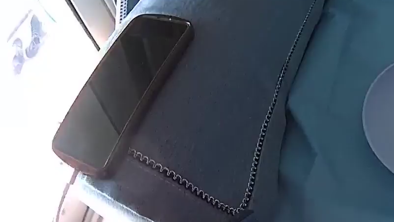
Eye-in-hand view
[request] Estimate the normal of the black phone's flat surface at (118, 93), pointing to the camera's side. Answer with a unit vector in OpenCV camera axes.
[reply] [-0.24, -0.55, -0.80]
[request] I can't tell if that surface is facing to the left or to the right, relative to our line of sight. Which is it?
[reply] left
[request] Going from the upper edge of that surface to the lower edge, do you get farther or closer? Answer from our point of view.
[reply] closer
